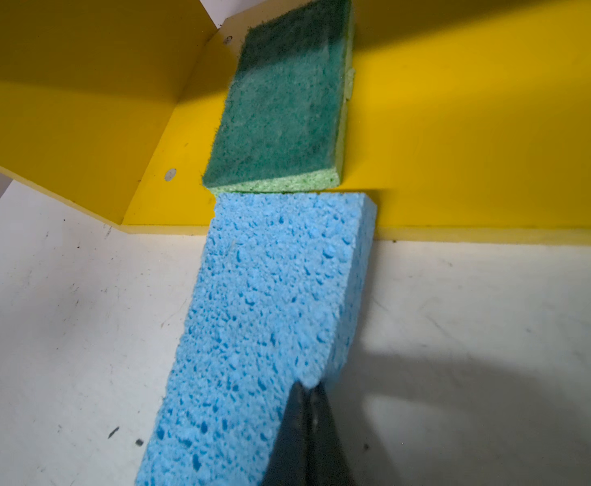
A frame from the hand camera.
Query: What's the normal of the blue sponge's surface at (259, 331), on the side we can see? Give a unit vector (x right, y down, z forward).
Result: x=-0.48, y=-0.30, z=-0.83
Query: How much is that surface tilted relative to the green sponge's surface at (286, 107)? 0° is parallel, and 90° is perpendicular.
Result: 6 deg
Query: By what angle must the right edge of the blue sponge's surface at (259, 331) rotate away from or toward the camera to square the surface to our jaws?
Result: Turn it away from the camera by 27 deg
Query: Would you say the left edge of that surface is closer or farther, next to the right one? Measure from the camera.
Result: Farther
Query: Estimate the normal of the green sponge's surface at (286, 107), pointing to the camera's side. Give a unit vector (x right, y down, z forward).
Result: x=-0.42, y=-0.38, z=-0.82
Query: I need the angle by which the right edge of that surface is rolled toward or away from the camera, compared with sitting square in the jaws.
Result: Toward by 23 deg
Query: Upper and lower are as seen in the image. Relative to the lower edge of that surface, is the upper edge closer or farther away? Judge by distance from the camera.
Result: Farther away
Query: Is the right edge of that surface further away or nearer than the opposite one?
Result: Nearer
